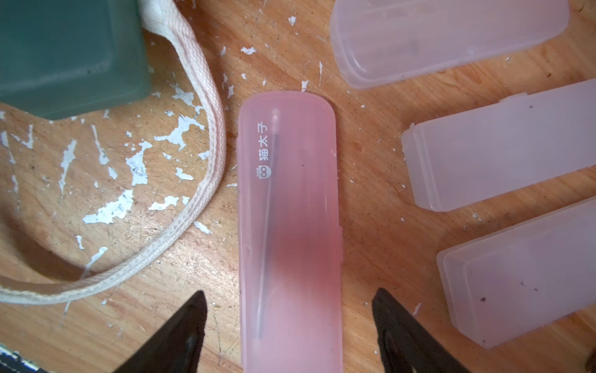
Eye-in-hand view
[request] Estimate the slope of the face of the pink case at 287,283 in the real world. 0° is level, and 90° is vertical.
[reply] 4°
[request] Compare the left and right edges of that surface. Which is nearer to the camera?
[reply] left
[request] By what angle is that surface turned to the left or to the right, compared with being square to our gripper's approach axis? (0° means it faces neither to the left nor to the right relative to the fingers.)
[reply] right by 12°
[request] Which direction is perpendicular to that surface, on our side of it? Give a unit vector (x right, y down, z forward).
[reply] [0.21, -0.01, -0.98]
